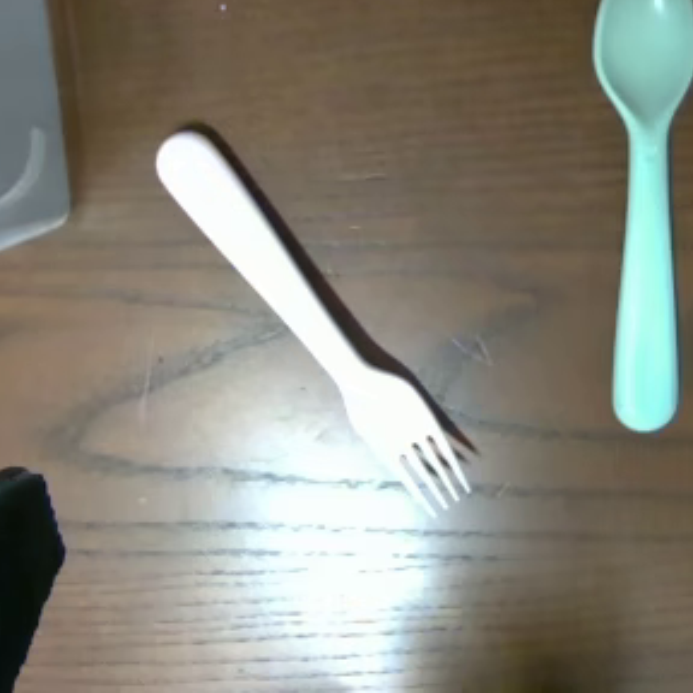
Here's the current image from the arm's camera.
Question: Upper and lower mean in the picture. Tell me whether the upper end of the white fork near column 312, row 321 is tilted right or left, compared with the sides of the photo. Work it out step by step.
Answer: Ends: upper column 166, row 141; lower column 458, row 500
Result: Left.

